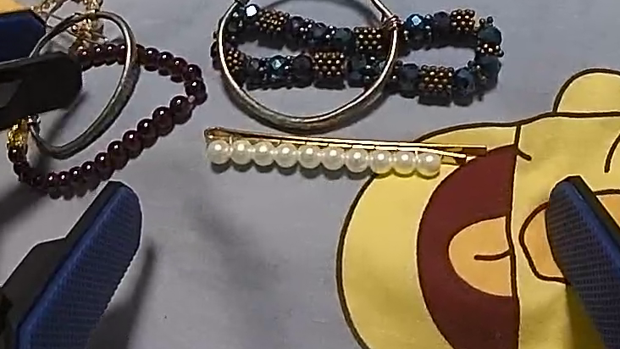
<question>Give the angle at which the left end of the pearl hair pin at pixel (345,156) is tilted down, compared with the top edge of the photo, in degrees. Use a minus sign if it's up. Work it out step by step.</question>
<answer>Ends: left (204,146); right (487,161)
Result: -3</answer>
